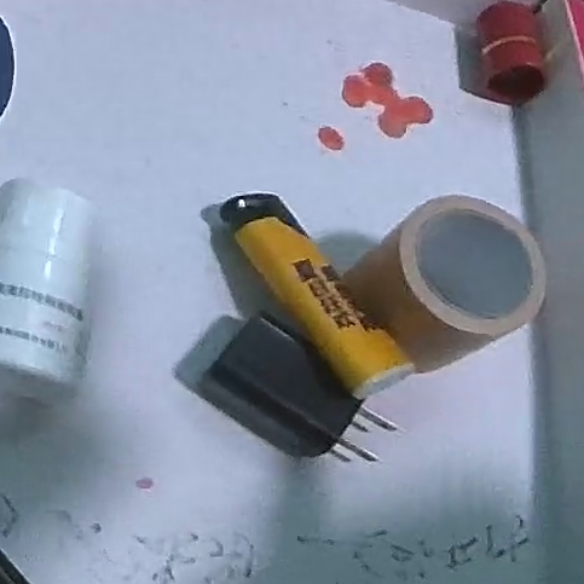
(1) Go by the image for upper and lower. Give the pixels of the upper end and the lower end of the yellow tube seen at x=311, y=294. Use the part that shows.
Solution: x=240, y=193 and x=386, y=390
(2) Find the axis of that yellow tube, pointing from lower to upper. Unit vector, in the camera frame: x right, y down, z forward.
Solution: [-0.51, -0.77, 0.39]
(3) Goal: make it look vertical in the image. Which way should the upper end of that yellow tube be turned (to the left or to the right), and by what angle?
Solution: Turn it 37° right.
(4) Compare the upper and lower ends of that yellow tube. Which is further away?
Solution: Upper.
